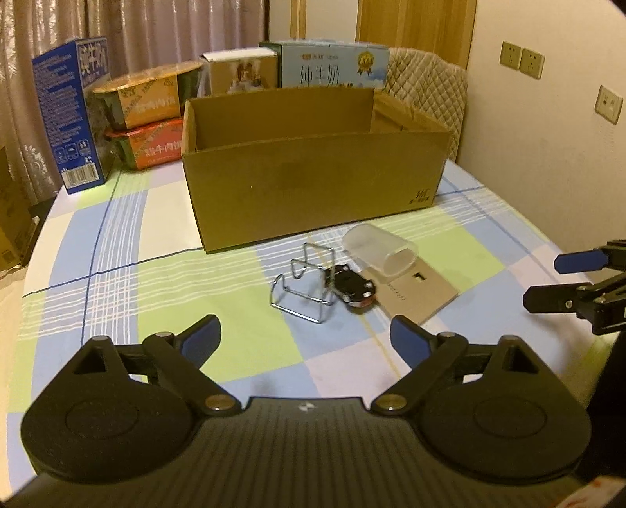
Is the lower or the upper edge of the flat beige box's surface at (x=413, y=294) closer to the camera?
lower
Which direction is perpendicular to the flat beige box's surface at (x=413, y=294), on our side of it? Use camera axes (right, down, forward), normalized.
x=0.05, y=-0.70, z=-0.71
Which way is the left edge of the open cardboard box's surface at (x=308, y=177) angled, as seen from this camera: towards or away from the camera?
towards
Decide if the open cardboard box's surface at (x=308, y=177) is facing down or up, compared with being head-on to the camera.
down
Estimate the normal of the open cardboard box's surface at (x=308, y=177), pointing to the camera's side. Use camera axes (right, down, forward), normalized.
x=0.34, y=0.70, z=-0.63
